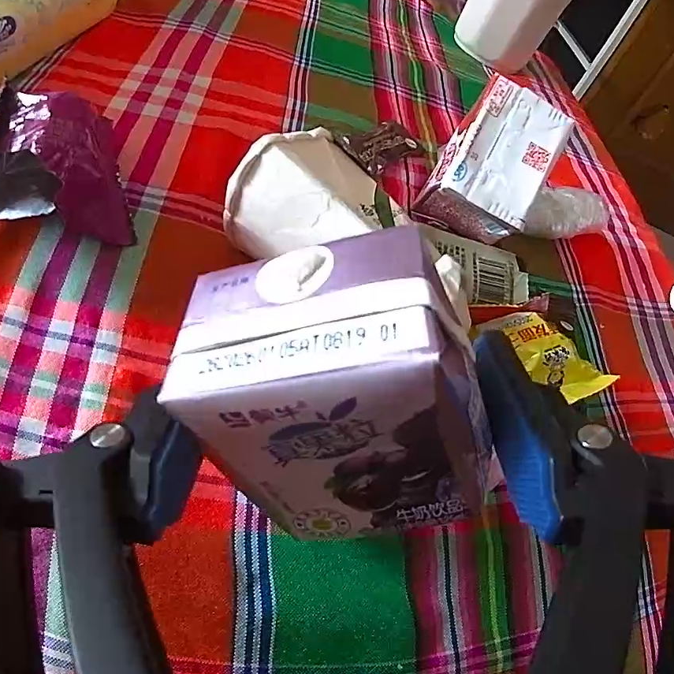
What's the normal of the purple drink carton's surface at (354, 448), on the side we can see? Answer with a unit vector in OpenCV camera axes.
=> x=-0.03, y=0.71, z=-0.70
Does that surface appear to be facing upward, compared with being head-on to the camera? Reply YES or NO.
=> NO
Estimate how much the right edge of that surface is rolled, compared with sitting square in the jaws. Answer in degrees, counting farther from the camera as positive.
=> -1
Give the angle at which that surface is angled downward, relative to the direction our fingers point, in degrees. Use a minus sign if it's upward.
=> 15
